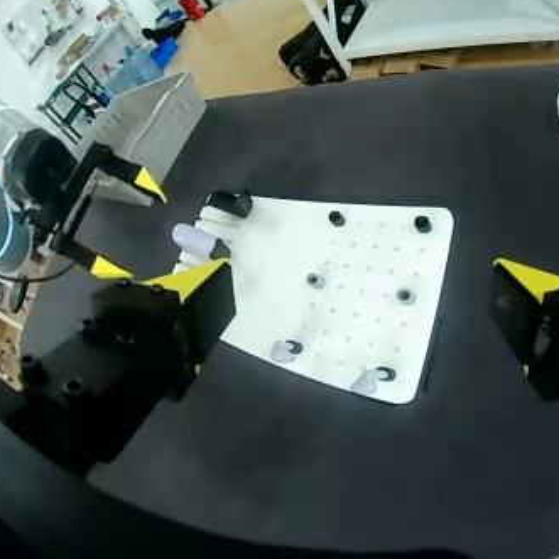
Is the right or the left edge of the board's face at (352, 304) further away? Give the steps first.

Normal (right, down, forward): x=-0.55, y=-0.34, z=-0.76
Result: the left edge

